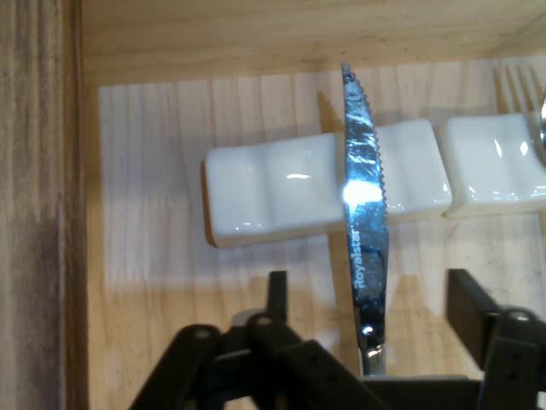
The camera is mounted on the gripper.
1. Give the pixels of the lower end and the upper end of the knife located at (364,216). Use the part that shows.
(374,374) and (356,62)
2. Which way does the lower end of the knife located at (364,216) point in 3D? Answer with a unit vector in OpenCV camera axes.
[0.03, 0.99, -0.15]
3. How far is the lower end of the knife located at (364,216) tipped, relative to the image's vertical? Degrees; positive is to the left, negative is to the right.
-3
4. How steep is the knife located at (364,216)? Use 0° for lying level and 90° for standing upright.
3 deg
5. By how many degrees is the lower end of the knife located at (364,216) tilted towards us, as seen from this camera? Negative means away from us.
8
